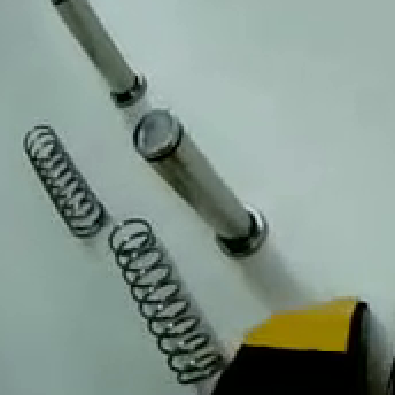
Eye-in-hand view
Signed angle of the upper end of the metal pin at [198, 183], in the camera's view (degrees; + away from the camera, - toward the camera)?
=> -56
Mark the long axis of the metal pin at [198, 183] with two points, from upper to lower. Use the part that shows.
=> [143, 115] and [257, 247]
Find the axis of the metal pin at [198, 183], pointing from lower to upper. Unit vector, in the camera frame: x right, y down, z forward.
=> [-0.40, -0.42, -0.82]
